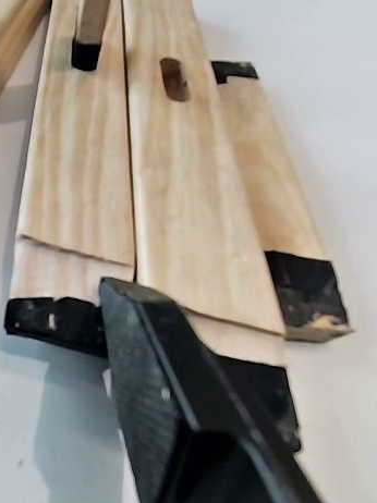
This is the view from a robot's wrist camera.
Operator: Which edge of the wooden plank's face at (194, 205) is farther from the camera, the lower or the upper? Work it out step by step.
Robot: Normal (right, down, forward): (0.42, -0.51, -0.75)
Result: the upper edge
